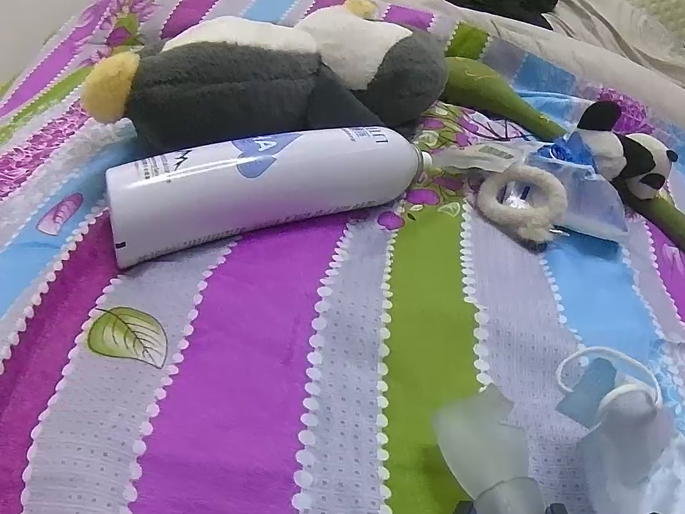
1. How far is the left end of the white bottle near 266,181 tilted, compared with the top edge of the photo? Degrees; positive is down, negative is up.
13
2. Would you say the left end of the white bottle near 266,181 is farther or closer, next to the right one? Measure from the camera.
Closer.
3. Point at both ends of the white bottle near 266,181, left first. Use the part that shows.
110,228 and 430,157
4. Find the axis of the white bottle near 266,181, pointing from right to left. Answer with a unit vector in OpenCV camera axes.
x=-0.86, y=0.22, z=-0.46
